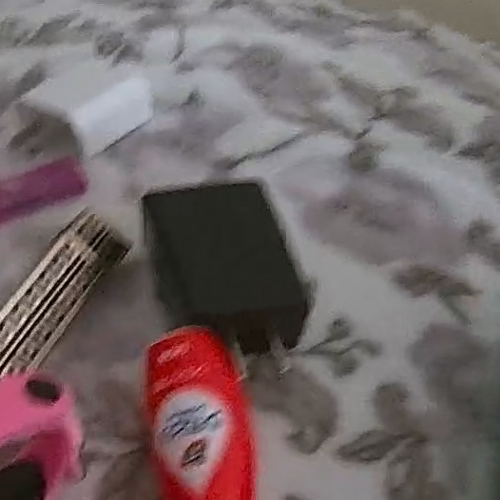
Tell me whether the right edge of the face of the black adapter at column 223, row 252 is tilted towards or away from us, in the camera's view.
Away
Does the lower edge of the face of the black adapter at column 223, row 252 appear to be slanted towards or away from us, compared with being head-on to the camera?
Towards
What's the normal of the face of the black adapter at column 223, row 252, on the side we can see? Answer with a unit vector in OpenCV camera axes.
(0.18, -0.63, -0.75)
